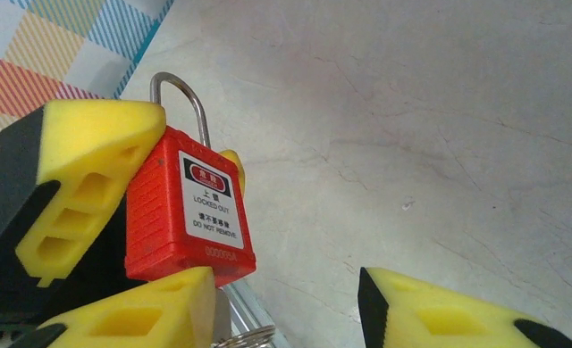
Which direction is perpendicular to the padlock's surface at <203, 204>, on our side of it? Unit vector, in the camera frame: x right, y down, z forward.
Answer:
[0.81, -0.45, -0.37]
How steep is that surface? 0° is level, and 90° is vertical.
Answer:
85 degrees
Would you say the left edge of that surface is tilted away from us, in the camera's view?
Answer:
No
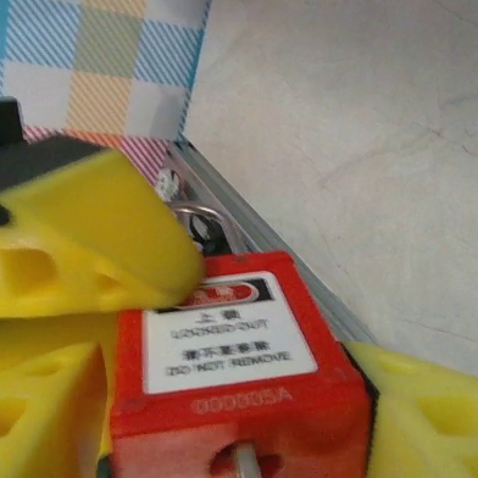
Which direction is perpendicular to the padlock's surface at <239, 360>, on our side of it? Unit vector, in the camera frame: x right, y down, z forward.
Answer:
[0.00, -0.86, -0.50]
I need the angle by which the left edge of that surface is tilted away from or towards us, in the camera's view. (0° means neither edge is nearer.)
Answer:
0 degrees
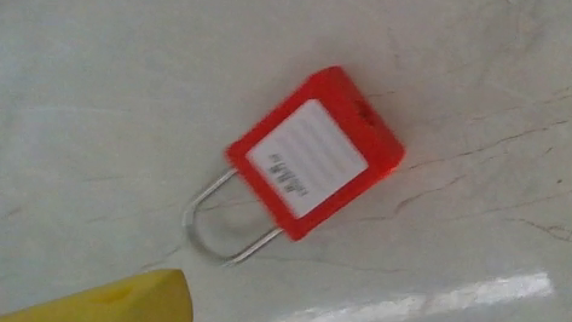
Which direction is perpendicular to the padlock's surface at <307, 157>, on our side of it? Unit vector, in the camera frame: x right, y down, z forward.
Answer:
[-0.40, 0.28, -0.87]
